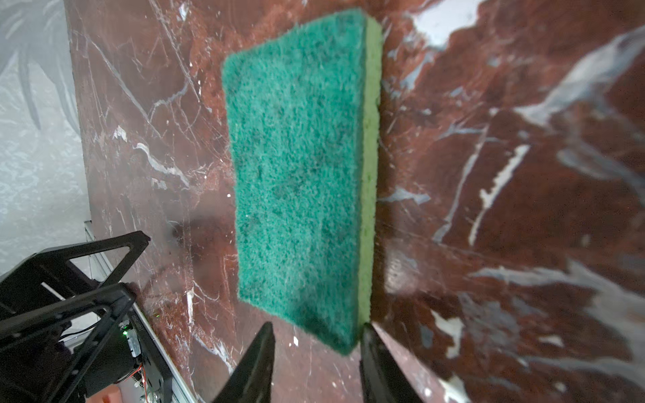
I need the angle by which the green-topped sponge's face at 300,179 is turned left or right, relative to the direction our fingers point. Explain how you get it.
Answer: Normal (right, down, forward): x=-0.54, y=0.15, z=-0.83
Fingers: x=-0.04, y=-0.44, z=0.89
Result: left by 36°
